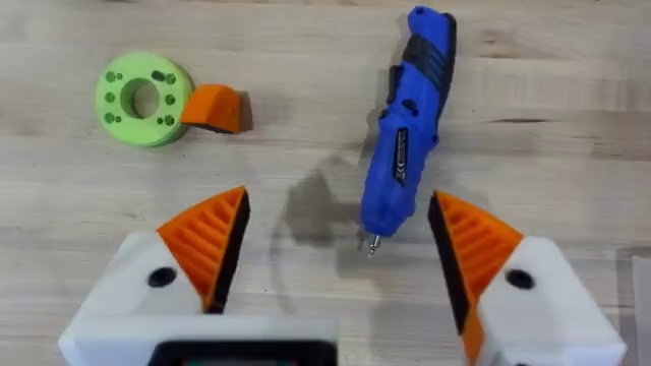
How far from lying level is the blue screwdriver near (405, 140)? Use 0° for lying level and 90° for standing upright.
3°
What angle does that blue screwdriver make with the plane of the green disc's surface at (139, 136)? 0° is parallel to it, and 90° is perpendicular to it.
3°
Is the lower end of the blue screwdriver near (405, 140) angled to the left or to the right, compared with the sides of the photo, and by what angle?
To the left by 17°
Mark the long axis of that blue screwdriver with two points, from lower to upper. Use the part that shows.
(370, 256) and (445, 10)
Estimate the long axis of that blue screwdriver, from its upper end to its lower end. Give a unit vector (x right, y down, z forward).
(-0.29, 0.96, 0.01)
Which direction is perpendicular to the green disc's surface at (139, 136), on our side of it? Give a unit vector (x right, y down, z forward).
(-0.07, 0.05, -1.00)
